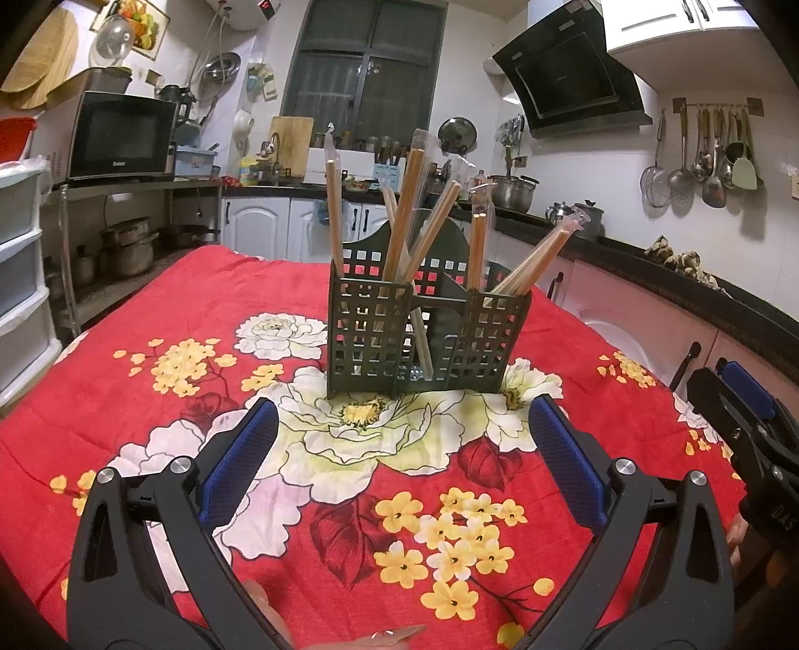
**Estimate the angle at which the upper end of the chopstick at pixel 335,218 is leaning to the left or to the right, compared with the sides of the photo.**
3 deg to the left.

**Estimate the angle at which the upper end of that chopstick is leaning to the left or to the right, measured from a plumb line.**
9 deg to the left.

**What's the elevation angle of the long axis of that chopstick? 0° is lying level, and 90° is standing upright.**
79 deg.

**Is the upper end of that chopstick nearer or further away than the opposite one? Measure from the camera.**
Nearer.

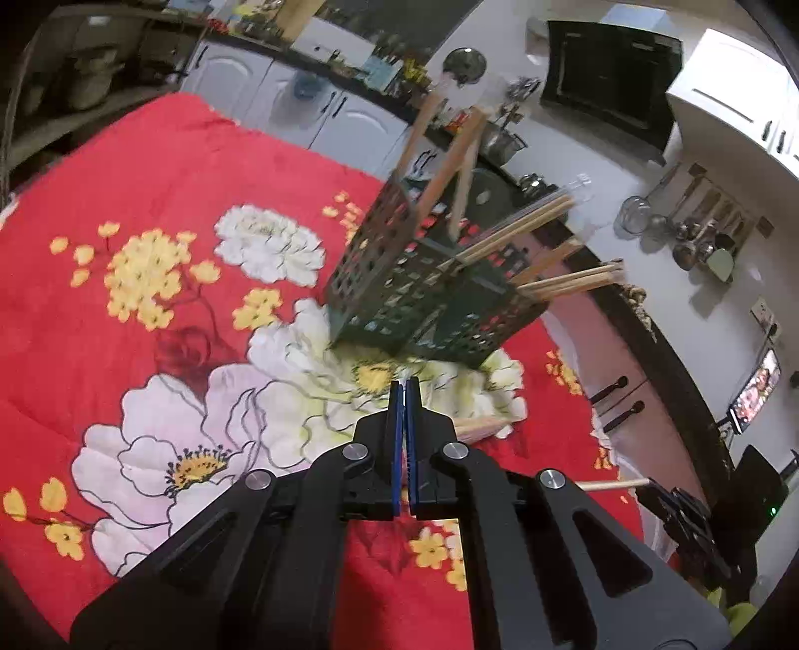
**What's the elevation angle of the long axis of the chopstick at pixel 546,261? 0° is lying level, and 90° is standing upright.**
64 deg.

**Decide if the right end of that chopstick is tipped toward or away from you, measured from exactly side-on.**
Toward me.

